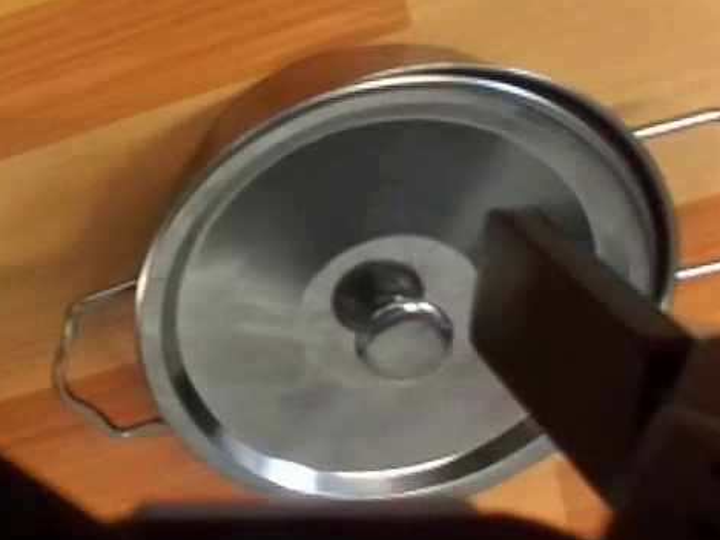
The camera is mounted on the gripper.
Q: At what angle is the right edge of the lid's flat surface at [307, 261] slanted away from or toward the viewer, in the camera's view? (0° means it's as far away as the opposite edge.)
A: 7 deg away
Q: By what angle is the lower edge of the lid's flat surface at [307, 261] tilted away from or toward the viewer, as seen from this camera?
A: 27 deg away
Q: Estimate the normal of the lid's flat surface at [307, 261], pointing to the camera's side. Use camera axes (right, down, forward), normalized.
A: (0.14, 0.46, -0.88)
